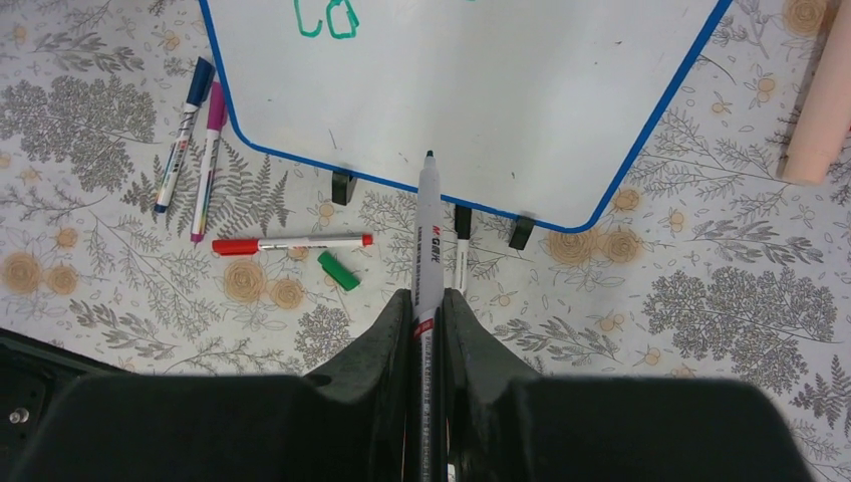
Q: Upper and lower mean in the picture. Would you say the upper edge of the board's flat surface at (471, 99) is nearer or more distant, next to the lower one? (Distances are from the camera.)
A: nearer
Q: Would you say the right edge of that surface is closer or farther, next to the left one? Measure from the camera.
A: closer
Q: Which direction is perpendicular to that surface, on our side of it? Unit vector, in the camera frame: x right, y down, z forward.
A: (-0.25, 0.73, -0.64)
